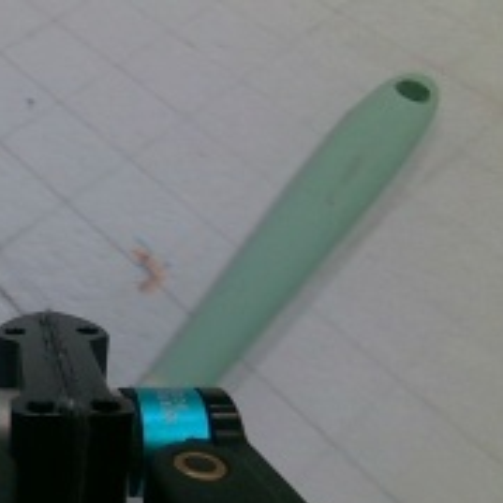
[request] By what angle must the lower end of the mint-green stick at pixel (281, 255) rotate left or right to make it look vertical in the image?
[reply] Turn it right by 39 deg.
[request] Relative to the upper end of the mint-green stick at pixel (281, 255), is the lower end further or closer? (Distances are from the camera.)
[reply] Closer.
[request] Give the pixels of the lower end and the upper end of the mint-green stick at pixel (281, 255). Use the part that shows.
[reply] (165, 400) and (425, 76)
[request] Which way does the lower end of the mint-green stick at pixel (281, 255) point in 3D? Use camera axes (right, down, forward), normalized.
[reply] (-0.47, 0.62, -0.63)
